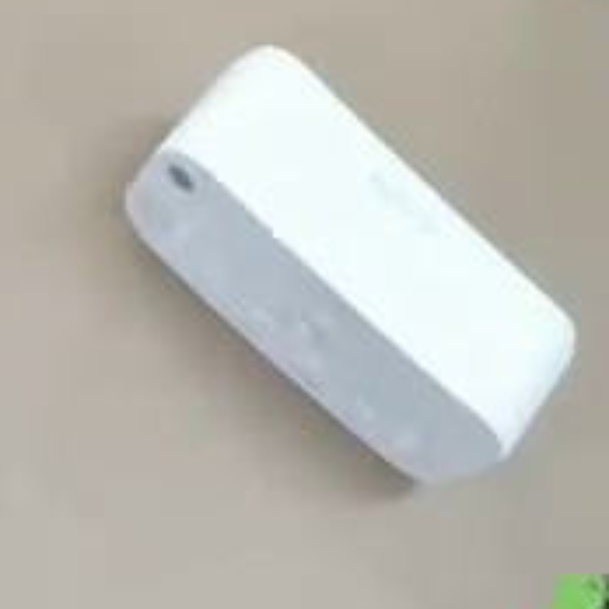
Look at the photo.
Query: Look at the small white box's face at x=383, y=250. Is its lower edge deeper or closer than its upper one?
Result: Closer.
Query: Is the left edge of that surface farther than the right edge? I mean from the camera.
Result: No.
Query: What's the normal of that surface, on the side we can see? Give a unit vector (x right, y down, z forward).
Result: [0.36, -0.27, -0.89]
